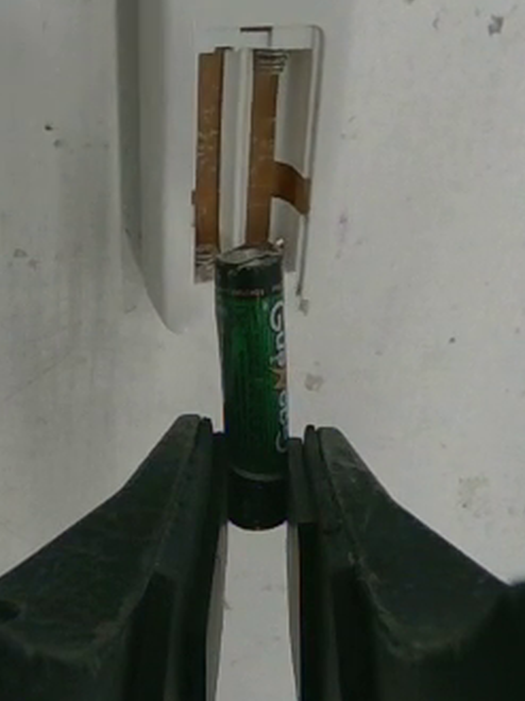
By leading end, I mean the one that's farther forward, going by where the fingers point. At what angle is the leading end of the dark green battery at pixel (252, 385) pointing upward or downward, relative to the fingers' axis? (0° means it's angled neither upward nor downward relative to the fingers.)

57° upward

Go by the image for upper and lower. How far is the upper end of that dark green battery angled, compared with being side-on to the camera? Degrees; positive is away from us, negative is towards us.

-21

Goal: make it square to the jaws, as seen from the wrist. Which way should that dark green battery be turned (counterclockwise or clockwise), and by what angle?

Turn it 2° clockwise

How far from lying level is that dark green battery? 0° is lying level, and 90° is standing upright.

16°

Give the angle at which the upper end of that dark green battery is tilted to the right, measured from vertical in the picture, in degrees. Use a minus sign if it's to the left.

-2

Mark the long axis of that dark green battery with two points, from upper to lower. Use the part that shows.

(246, 245) and (258, 528)

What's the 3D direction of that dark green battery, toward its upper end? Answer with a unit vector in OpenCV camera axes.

(-0.04, -0.95, -0.32)

